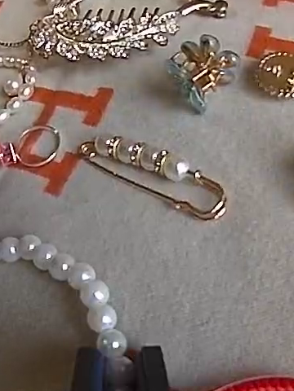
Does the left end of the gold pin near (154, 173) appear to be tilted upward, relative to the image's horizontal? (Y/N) Y
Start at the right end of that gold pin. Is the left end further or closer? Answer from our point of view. further
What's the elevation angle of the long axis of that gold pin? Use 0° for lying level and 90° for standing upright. 3 degrees
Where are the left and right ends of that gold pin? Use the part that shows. (83, 139) and (226, 208)
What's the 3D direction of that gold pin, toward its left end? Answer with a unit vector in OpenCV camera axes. [-0.80, -0.41, 0.43]
